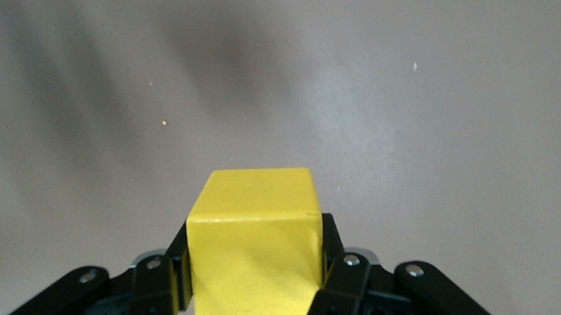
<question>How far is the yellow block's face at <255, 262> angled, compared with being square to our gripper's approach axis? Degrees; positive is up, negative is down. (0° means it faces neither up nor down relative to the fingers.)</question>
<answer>-1</answer>
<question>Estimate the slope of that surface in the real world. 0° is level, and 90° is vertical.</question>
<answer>2°</answer>
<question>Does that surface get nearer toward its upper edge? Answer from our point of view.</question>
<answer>yes</answer>
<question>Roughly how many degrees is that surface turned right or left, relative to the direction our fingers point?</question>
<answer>0°</answer>
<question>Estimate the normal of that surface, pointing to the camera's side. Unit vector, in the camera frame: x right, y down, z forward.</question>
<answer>[0.00, 0.27, -0.96]</answer>
